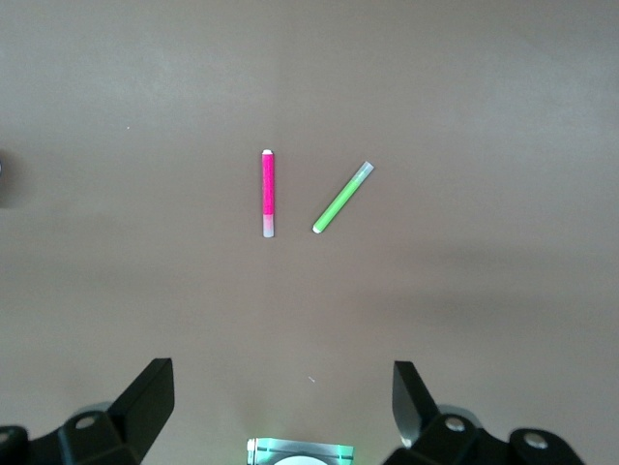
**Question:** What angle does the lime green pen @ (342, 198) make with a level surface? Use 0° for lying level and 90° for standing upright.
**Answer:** 0°

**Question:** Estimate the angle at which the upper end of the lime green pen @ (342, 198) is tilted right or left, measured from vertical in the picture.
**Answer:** 40° right

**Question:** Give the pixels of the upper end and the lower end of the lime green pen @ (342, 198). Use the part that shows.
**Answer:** (370, 163) and (314, 231)

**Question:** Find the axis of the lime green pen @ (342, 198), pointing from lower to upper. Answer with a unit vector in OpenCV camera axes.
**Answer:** [0.63, -0.75, -0.20]

